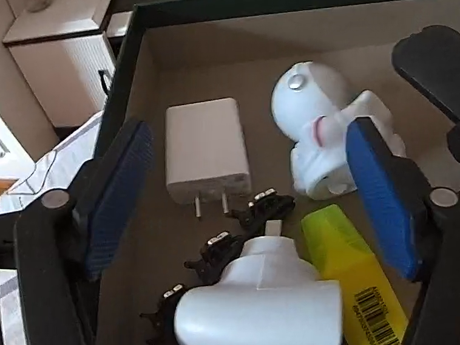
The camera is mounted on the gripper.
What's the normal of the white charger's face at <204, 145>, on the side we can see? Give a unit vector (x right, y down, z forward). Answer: [-0.10, -0.51, -0.85]
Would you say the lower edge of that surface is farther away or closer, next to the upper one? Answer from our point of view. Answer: Closer.
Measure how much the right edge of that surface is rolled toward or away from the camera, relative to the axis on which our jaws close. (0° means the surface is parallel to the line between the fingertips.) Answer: Toward the camera by 5 deg.
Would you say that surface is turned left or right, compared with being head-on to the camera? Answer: Left.
